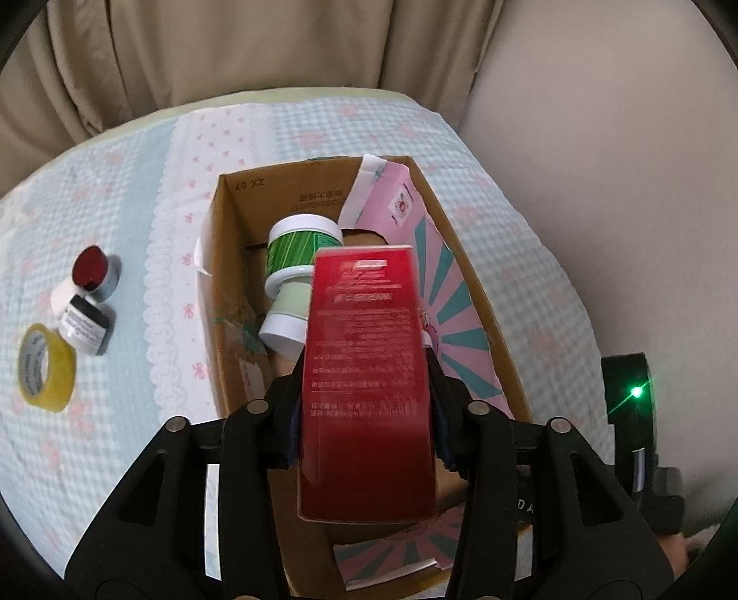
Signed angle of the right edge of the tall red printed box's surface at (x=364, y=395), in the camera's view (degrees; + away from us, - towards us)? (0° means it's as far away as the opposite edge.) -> -2
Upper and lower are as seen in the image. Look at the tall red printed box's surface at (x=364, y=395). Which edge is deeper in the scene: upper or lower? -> upper
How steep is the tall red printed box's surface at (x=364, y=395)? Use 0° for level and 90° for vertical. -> 12 deg
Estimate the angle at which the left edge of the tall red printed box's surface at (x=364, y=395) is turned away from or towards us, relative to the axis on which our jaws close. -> 2 deg away
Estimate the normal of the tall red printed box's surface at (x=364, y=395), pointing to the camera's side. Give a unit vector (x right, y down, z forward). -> [-0.01, -0.49, -0.87]
